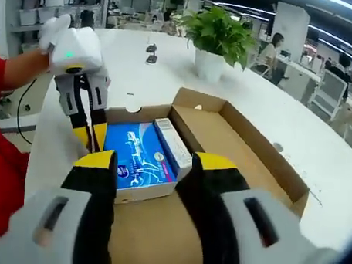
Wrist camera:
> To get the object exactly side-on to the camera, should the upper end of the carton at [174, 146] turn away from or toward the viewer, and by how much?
Turn it toward the viewer by 36 degrees.
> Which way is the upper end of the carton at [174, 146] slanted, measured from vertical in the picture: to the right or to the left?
To the left.
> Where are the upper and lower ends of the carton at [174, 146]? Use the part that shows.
[160, 117] and [189, 175]
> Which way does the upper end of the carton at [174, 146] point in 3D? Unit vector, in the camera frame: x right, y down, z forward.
(-0.37, -0.69, 0.62)
